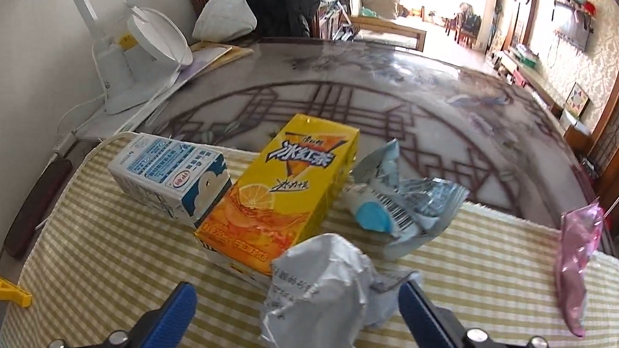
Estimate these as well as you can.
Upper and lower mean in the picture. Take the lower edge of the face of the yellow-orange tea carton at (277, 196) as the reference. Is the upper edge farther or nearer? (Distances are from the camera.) farther
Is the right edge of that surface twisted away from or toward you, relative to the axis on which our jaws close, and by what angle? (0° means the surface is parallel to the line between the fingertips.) 4 deg toward
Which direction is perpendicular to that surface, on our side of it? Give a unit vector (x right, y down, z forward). [-0.02, -0.69, -0.72]
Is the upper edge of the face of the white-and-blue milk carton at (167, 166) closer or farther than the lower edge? farther
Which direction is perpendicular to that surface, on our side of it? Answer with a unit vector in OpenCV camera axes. [0.00, -0.70, -0.71]
